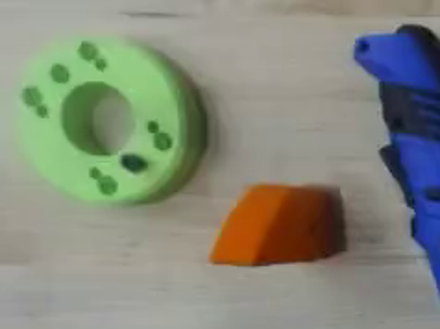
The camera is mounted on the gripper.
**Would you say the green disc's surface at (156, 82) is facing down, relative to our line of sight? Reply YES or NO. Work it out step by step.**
Normal (right, down, forward): x=-0.45, y=-0.07, z=-0.89
Result: NO

